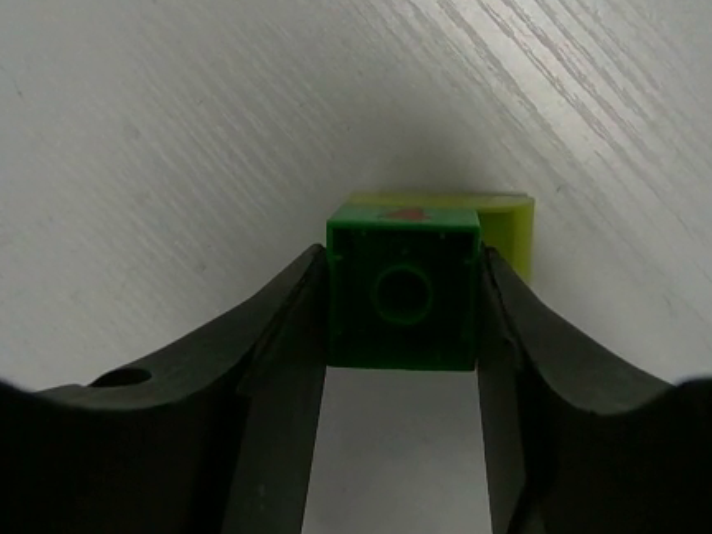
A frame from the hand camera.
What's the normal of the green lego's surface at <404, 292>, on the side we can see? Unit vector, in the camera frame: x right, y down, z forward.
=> [-0.18, 0.21, -0.96]
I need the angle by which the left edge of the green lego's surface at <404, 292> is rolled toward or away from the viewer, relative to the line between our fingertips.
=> Away by 4 degrees
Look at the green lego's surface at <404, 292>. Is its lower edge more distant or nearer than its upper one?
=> More distant
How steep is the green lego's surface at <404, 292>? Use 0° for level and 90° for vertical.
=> 5 degrees
